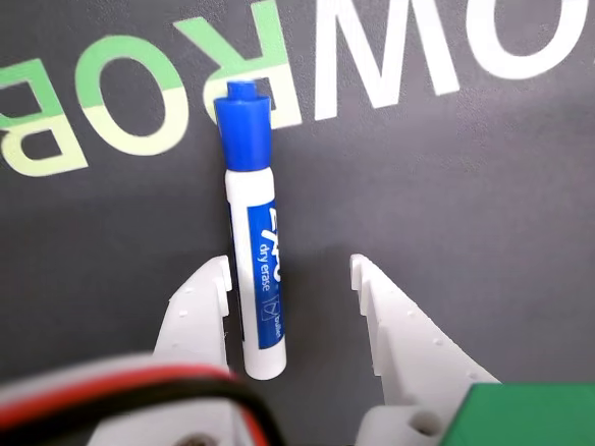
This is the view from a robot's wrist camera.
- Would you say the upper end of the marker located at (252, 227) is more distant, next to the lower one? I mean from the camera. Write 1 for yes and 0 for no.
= 0
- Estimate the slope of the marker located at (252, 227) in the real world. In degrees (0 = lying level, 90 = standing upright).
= 1°
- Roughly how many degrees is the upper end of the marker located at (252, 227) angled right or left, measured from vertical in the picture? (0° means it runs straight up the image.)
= Left by 5°
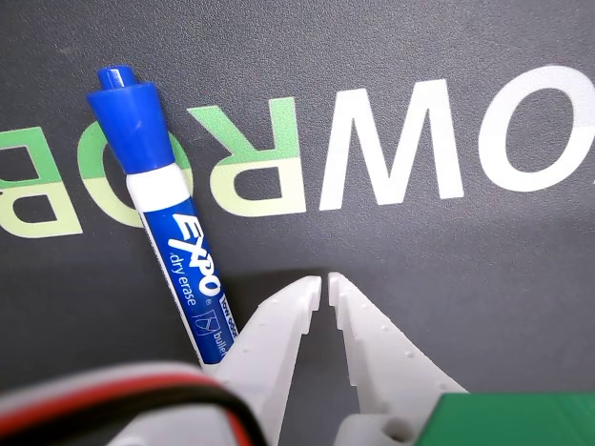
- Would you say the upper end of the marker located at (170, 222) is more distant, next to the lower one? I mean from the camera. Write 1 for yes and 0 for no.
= 0
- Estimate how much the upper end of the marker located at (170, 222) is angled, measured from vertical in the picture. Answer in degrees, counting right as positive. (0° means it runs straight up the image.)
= -21
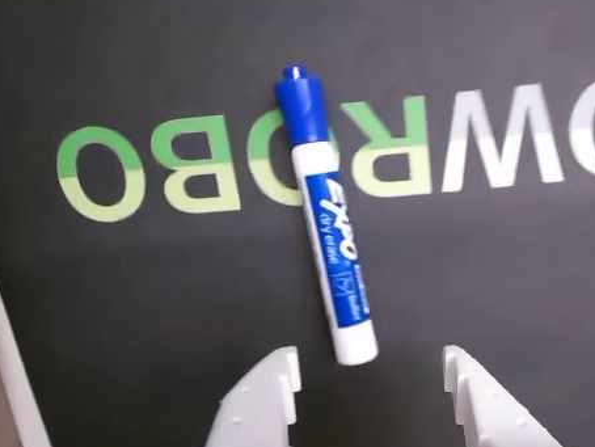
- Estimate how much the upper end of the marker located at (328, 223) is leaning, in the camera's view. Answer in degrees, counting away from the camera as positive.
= -4
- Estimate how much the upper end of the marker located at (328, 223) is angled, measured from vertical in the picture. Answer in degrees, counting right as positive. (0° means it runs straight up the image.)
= -13
